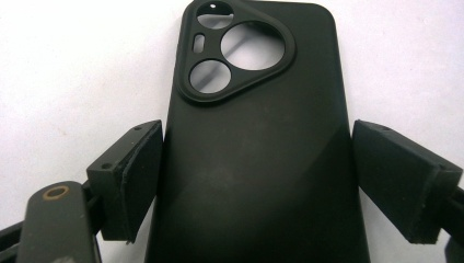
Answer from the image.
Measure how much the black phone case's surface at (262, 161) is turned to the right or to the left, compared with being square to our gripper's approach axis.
1 degree to the left

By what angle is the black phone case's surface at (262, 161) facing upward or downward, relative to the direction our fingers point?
37 degrees upward

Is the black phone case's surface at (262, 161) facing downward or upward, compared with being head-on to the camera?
upward

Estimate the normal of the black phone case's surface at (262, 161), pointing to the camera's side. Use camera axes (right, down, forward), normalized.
x=-0.01, y=-0.33, z=-0.94

